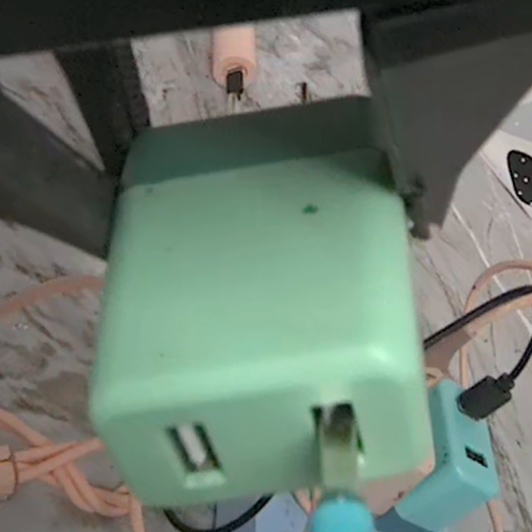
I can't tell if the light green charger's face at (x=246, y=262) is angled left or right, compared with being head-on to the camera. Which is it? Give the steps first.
Normal (right, down, forward): x=-0.20, y=-0.65, z=-0.73
Result: left
